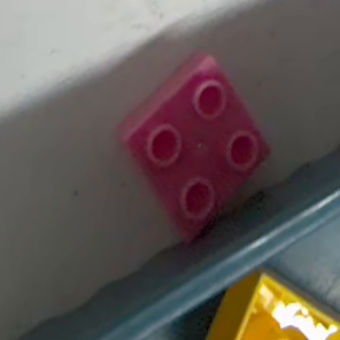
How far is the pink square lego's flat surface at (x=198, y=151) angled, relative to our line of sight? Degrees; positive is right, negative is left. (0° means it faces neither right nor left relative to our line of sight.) 13
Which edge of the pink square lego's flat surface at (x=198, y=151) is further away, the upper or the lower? the lower edge
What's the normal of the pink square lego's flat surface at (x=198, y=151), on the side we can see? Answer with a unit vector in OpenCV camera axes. [0.19, 0.21, -0.96]
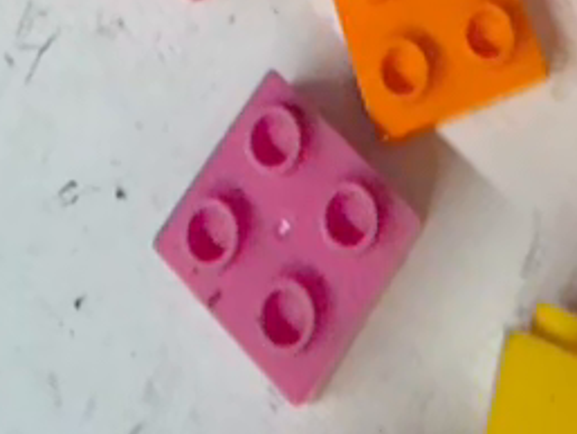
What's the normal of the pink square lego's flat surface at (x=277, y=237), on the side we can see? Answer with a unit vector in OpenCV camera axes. [-0.13, -0.05, -0.99]
